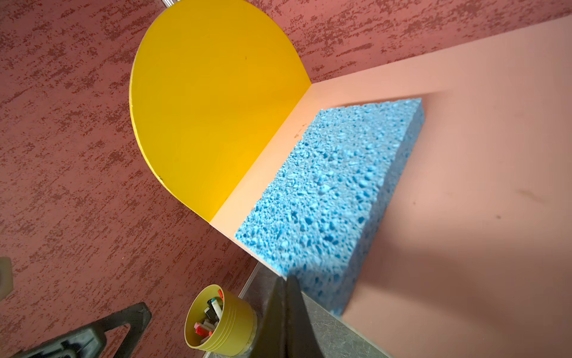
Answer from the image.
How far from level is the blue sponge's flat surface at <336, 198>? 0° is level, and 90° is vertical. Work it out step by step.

Normal (right, down, forward): x=-0.52, y=-0.57, z=-0.63
Up: x=-0.50, y=-0.62, z=-0.60
Result: 4°

